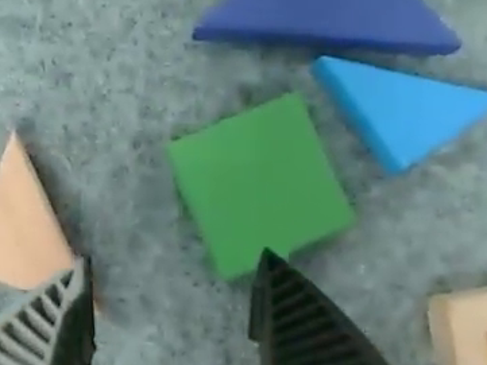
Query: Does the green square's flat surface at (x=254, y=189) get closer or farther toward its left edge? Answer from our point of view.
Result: closer
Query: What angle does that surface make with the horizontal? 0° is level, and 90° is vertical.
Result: 1°
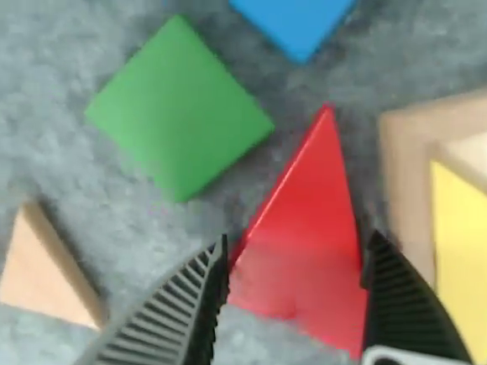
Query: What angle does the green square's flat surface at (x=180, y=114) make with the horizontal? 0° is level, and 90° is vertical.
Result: 1°
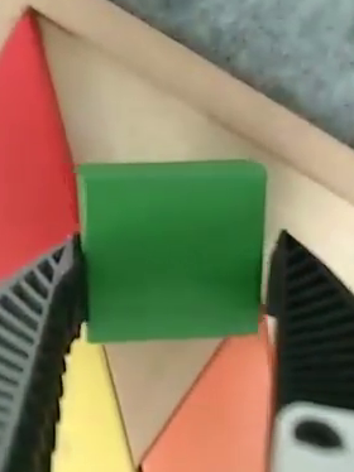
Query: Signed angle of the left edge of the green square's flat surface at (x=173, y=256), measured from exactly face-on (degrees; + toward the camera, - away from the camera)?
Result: 4
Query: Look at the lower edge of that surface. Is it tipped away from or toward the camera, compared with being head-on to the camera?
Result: away from the camera
